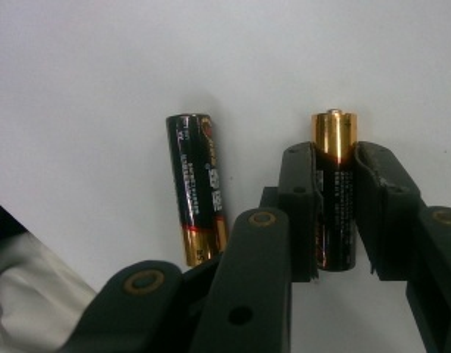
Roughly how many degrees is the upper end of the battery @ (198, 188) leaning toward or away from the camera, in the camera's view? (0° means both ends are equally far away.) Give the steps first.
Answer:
Ends: upper (188, 114); lower (208, 263)
Axis, lower to upper (right, down, forward): (-0.12, -0.99, -0.10)
Result: 7 deg toward.
